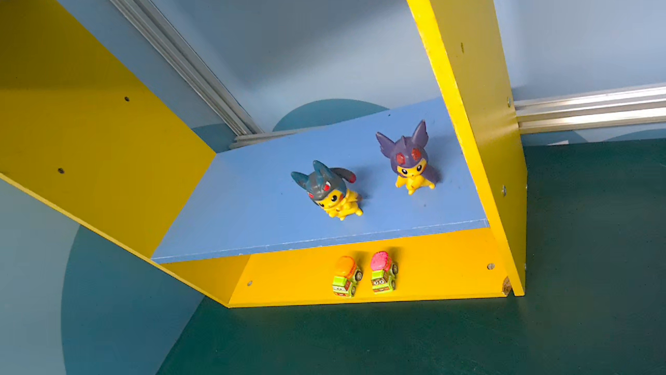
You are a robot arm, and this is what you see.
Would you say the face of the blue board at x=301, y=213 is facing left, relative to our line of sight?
yes

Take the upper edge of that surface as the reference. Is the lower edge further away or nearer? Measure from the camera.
nearer

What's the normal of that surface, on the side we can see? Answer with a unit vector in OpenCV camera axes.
[-0.52, -0.67, -0.53]

